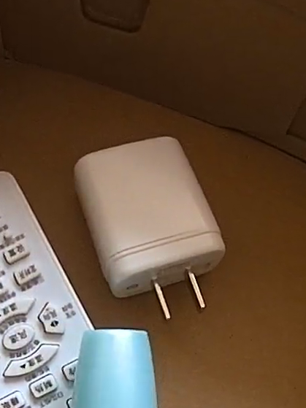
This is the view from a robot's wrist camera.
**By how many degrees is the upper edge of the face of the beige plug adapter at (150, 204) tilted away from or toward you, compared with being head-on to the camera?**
28° away.

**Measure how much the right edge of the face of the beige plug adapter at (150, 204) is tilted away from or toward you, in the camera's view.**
7° away.

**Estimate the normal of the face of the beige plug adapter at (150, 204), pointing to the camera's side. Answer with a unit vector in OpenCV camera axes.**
(0.11, -0.46, -0.88)

